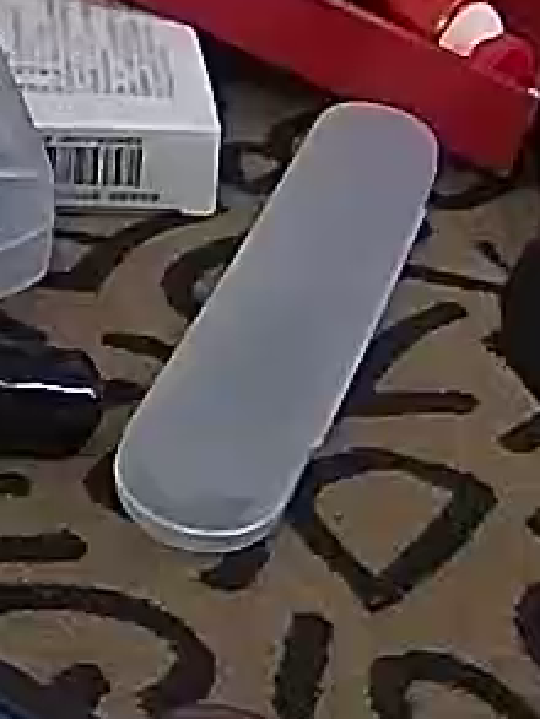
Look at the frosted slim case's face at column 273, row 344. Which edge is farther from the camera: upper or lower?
upper
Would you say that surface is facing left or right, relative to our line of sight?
right
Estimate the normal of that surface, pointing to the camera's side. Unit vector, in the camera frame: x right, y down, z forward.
[0.27, -0.77, -0.58]
